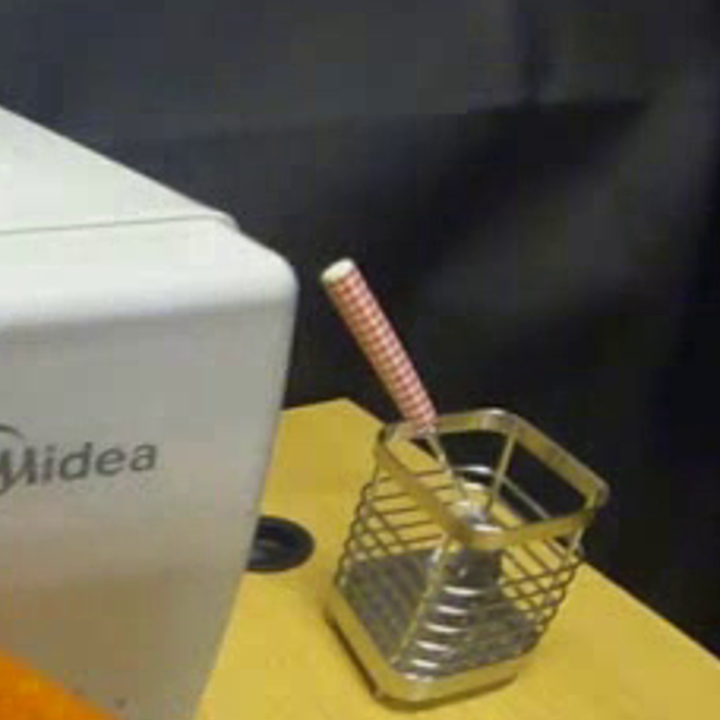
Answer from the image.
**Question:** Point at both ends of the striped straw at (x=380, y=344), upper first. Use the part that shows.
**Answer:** (x=331, y=264) and (x=425, y=425)

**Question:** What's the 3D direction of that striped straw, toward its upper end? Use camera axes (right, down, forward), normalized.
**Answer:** (-0.47, -0.82, -0.34)

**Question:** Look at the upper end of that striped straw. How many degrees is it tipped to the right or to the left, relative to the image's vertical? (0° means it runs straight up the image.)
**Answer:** to the left by 30 degrees

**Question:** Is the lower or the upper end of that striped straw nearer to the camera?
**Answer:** the upper end

